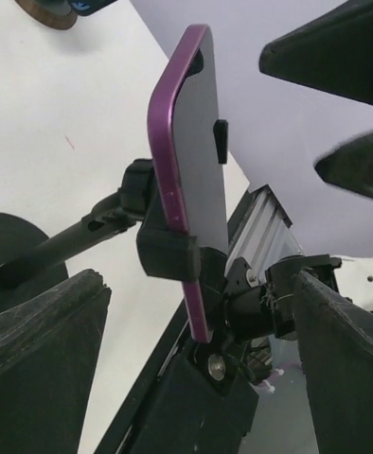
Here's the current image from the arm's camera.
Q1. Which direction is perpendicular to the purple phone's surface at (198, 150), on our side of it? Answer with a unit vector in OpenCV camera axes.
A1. [0.97, 0.08, -0.24]

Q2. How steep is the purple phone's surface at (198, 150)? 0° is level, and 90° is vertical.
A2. 35°

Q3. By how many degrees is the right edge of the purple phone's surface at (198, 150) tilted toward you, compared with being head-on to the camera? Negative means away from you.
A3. -77

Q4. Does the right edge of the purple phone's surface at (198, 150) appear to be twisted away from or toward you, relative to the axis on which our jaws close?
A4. away from me

